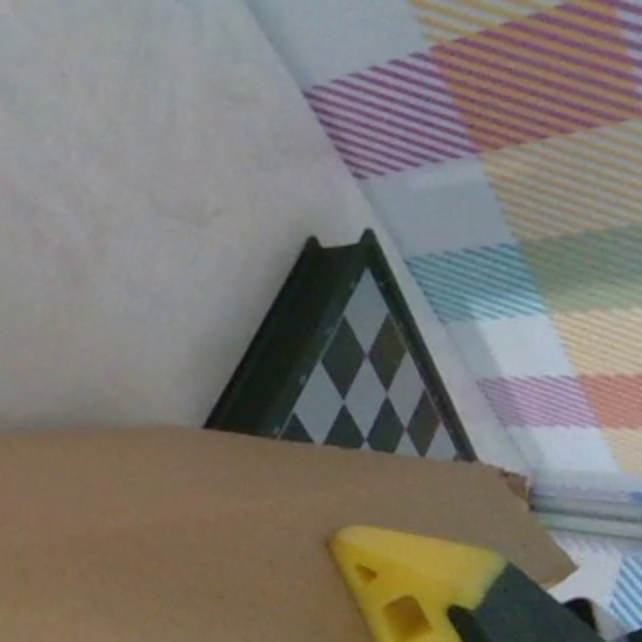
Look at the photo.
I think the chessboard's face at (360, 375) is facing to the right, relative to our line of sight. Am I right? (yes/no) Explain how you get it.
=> Normal (right, down, forward): [0.86, -0.02, -0.51]
Result: Yes
